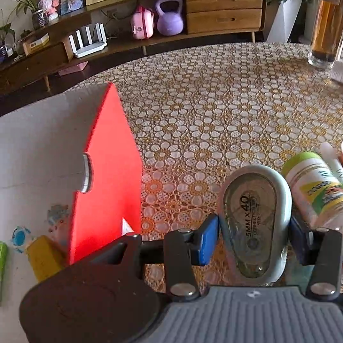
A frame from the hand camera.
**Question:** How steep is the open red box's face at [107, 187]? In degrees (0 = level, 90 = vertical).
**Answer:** 90°

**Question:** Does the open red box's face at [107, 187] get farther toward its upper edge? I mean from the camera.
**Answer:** yes

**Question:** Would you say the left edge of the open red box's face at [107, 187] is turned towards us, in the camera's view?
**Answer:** yes

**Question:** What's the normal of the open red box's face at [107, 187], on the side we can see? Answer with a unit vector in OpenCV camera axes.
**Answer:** [0.98, -0.15, -0.14]

